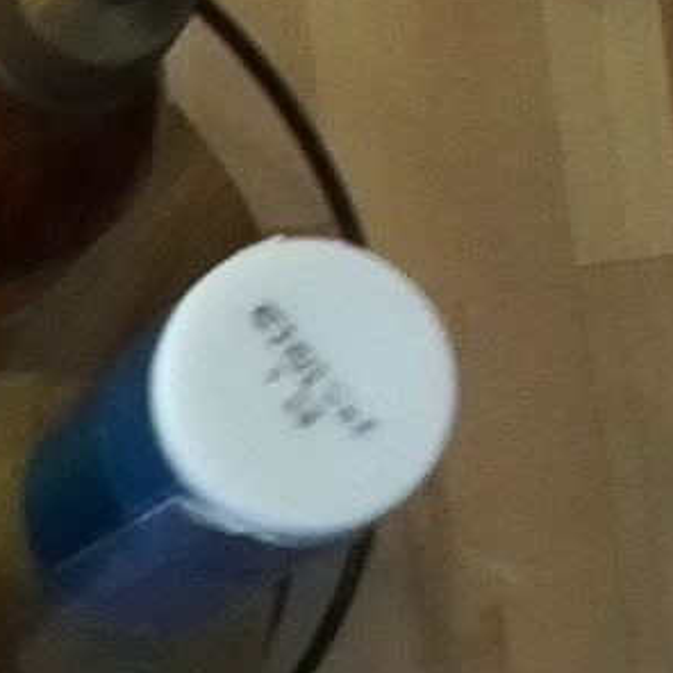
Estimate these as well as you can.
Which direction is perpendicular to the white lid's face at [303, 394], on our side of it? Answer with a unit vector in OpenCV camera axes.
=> x=0.38, y=-0.35, z=-0.86
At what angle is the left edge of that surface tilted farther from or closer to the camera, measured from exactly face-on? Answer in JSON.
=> {"direction": "closer", "degrees": 23}
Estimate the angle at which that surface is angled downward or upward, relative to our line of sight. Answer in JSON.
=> {"direction": "up", "degrees": 21}
